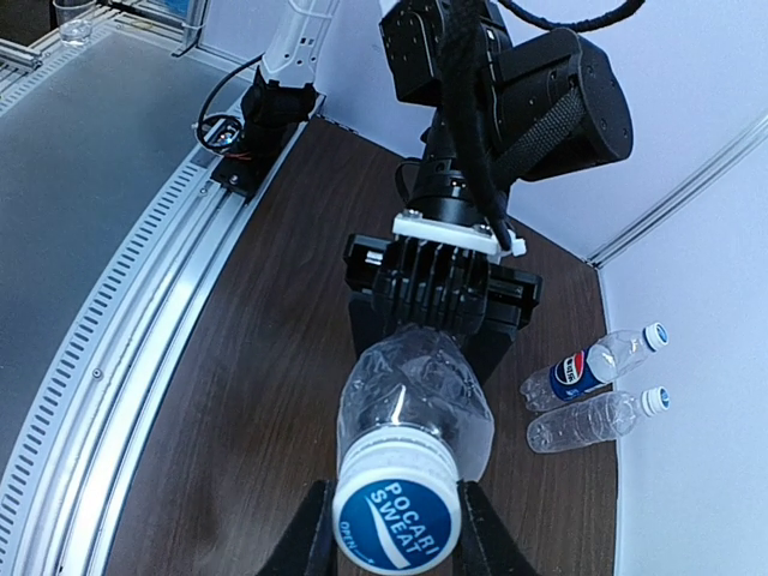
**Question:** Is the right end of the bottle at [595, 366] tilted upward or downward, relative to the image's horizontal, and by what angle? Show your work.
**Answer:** Ends: right [666, 331]; left [523, 399]
Result: Up by 25°

